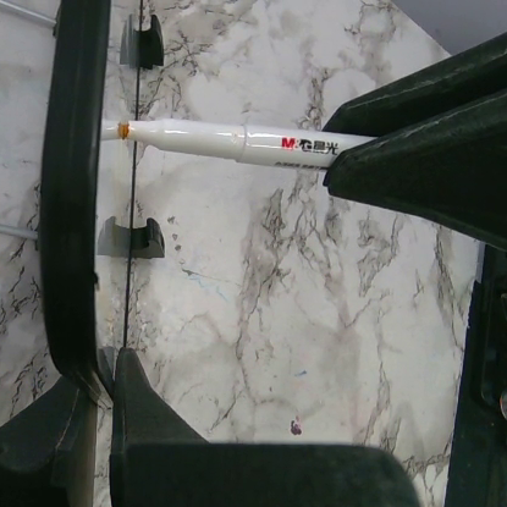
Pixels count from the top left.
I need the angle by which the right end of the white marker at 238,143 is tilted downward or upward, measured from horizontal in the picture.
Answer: down by 6 degrees
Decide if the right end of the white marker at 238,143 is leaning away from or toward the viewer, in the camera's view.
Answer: away
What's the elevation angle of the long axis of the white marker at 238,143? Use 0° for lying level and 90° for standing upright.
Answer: 20 degrees
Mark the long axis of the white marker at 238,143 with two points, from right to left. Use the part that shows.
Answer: 367,156 and 118,130
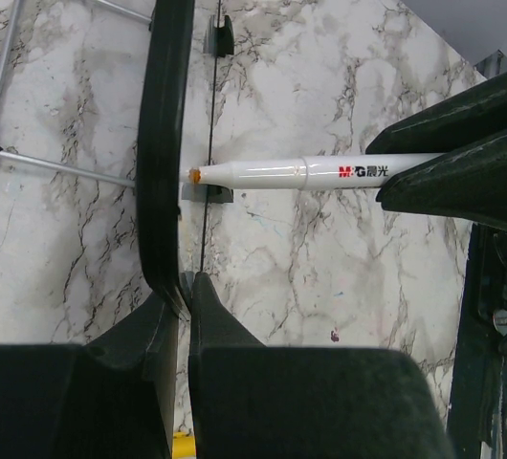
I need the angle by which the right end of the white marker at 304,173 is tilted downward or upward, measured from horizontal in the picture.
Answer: up by 3 degrees
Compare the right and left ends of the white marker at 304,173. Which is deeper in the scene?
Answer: right
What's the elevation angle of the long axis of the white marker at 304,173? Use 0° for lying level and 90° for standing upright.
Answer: 18 degrees
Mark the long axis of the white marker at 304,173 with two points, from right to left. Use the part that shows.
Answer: 440,167 and 187,178
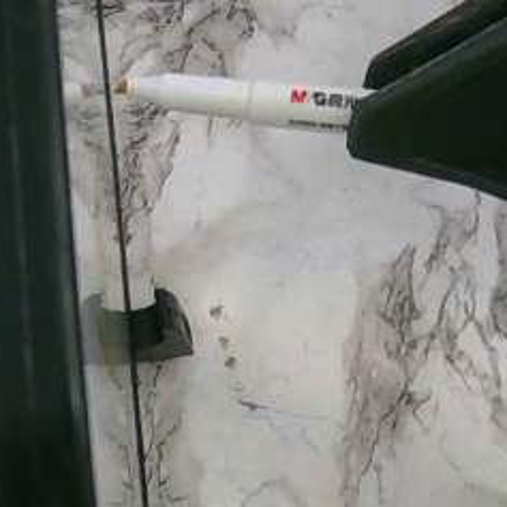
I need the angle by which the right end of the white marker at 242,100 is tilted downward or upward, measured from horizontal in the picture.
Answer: down by 6 degrees
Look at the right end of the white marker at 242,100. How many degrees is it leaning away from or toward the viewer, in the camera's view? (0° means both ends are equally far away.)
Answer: toward by 7 degrees
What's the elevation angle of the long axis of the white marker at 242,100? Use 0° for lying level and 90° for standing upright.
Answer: 29 degrees
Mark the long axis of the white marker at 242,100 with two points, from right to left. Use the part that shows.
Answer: 367,114 and 118,86
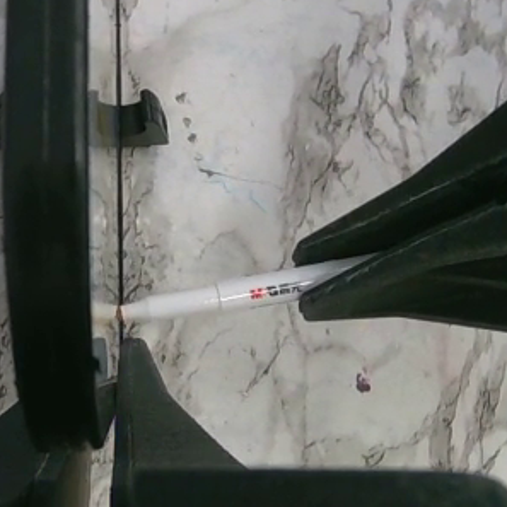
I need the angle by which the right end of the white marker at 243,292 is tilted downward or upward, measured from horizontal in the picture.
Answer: up by 12 degrees
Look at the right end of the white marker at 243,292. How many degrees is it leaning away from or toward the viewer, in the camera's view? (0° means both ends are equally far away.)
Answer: away by 6 degrees
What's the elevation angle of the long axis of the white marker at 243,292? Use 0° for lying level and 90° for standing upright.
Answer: 28 degrees
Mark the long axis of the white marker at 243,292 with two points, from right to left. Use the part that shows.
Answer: 372,264 and 119,318
